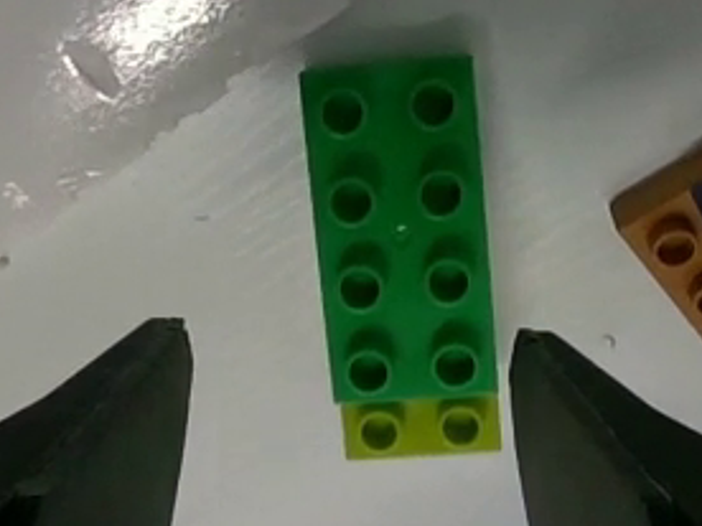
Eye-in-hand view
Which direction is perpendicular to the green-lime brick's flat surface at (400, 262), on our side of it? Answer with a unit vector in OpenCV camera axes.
x=-0.02, y=0.22, z=-0.98
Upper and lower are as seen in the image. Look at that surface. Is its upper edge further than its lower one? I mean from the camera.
nope
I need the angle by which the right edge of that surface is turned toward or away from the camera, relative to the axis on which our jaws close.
toward the camera by 1°
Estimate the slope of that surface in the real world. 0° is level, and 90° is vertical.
25°
